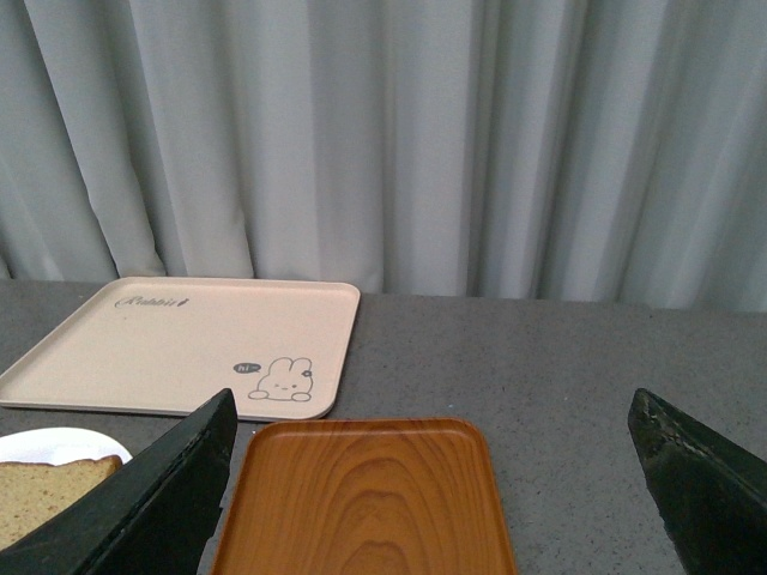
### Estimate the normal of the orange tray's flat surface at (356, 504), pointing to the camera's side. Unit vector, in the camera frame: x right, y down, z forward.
(-0.02, -0.86, -0.50)

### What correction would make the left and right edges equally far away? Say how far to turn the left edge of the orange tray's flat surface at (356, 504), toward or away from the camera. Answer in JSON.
{"turn": "toward", "degrees": 4}

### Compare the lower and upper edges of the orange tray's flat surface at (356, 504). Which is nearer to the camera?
the lower edge

